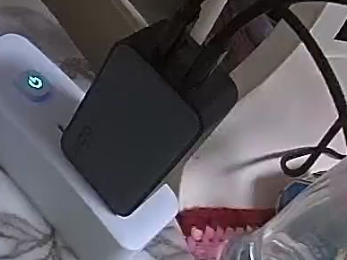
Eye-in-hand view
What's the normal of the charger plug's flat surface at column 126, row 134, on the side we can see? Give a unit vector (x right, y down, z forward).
[-0.48, 0.38, -0.79]

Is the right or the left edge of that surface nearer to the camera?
Right

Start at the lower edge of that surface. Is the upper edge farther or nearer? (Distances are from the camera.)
Nearer

